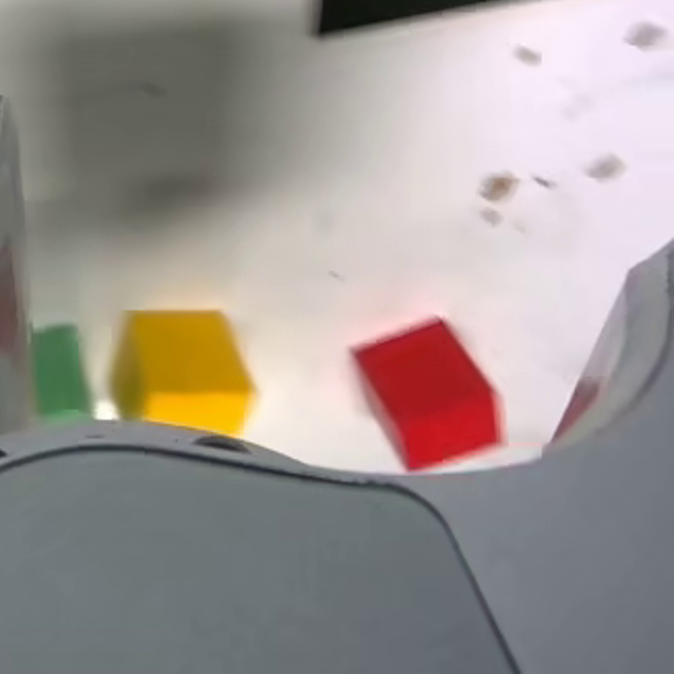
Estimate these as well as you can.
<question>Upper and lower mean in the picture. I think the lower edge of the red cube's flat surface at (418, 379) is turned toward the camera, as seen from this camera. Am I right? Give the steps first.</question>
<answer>Normal (right, down, forward): x=-0.13, y=-0.51, z=-0.85
Result: Yep</answer>
